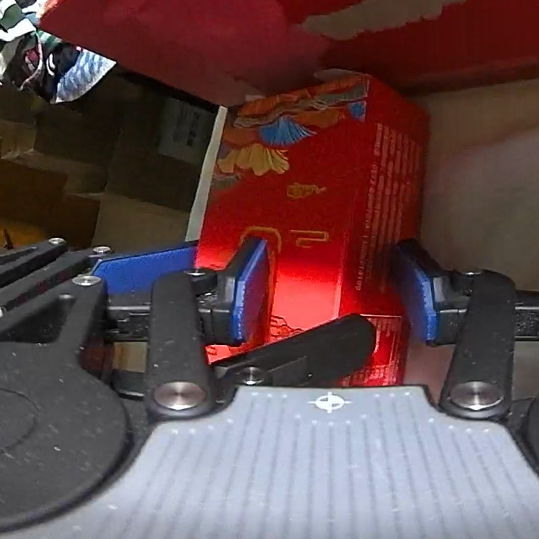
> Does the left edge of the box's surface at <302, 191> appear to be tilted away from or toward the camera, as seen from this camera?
away
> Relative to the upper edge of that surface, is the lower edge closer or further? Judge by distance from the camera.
closer
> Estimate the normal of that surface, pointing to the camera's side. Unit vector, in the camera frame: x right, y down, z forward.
[-0.71, -0.13, -0.70]
